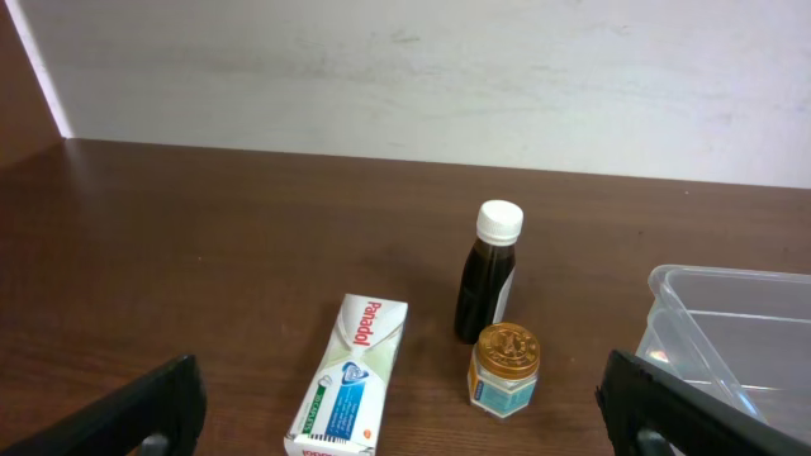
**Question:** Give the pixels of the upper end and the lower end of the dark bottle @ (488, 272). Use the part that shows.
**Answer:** (508, 202) and (467, 343)

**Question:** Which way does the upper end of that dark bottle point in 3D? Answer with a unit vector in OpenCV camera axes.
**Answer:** [0.15, -0.87, -0.46]

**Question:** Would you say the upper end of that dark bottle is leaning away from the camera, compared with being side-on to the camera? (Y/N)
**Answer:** N

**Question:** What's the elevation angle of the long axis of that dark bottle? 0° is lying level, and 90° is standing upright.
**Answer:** 83 degrees

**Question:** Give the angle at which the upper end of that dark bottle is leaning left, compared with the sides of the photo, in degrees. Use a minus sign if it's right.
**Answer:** -16

